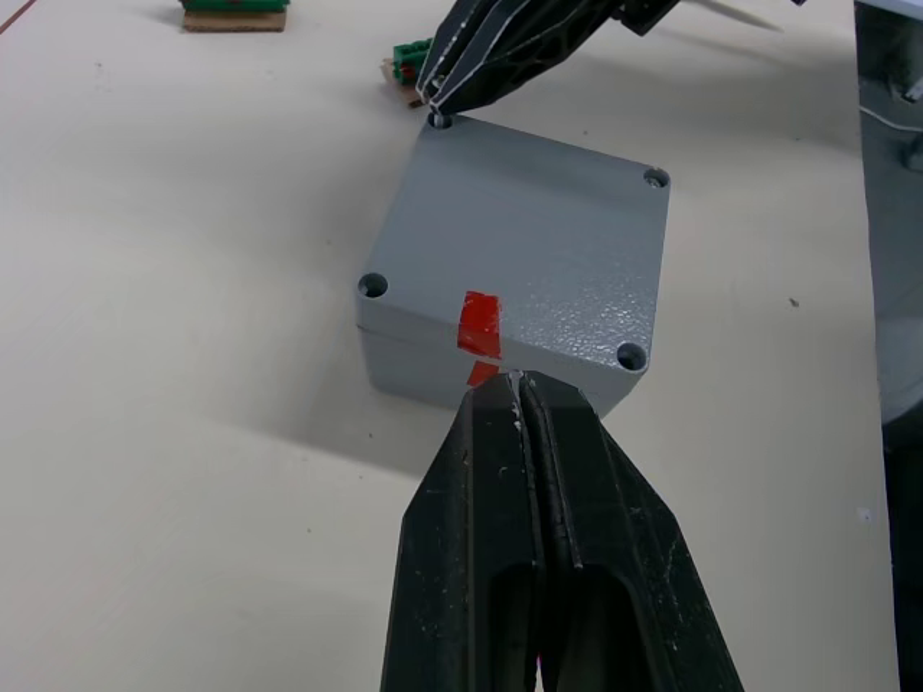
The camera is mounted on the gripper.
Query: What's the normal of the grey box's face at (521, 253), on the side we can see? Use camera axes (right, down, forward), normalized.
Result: (0.12, -0.43, -0.89)
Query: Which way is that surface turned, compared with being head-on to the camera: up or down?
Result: Up
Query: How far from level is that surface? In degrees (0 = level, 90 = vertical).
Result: 2 degrees
